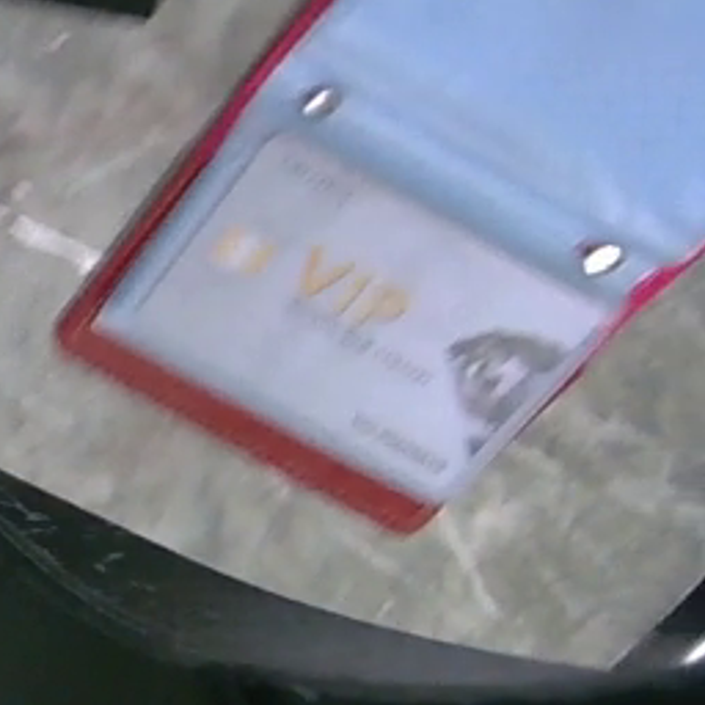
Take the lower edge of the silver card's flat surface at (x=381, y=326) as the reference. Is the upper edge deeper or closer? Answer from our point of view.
Closer
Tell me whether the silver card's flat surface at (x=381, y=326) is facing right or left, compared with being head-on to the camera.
Right
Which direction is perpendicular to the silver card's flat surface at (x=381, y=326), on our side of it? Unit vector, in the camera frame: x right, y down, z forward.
x=0.37, y=0.40, z=-0.84
